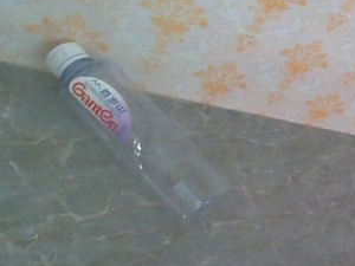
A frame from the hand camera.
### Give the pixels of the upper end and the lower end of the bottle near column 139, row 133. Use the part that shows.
column 57, row 46 and column 207, row 206

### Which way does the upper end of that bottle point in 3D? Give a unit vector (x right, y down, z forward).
(-0.64, -0.74, 0.20)

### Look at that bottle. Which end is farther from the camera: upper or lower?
the upper end

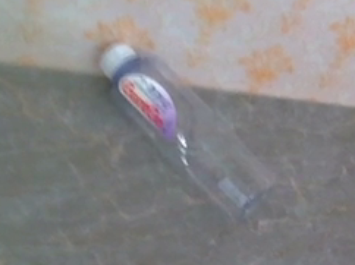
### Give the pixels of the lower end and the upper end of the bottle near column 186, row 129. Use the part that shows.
column 259, row 205 and column 107, row 47

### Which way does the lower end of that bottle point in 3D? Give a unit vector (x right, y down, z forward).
(0.66, 0.70, -0.29)

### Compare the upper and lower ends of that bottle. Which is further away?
the upper end

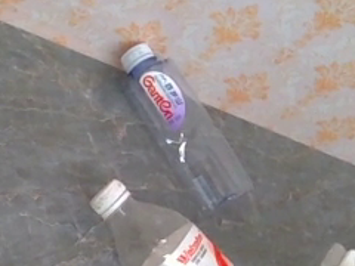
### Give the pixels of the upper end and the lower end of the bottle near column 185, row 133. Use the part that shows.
column 131, row 47 and column 240, row 220

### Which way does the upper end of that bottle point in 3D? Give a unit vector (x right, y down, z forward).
(-0.53, -0.84, 0.10)

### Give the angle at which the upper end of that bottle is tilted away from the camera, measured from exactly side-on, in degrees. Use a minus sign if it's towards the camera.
5

